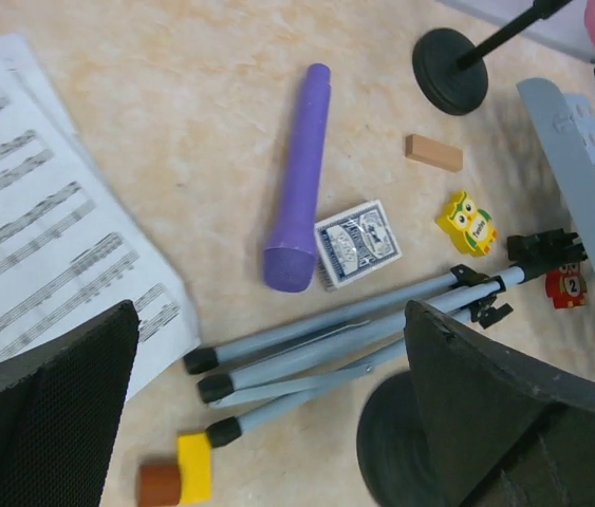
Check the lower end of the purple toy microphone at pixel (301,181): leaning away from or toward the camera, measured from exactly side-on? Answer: Toward the camera
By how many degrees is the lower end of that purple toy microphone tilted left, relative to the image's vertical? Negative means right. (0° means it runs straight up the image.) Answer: 8
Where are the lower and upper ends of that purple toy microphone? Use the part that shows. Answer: (286,291) and (317,63)
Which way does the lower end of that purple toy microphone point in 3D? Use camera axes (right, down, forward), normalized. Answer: x=-0.12, y=0.92, z=-0.37
